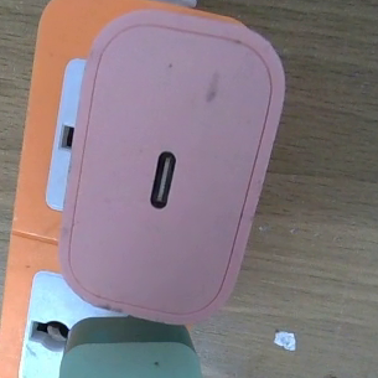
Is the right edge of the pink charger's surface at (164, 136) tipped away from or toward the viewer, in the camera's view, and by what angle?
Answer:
1 degree away
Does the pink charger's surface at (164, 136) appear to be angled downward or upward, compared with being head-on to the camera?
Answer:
Down
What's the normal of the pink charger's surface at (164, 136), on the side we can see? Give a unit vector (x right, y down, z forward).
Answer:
[0.07, 0.25, -0.97]
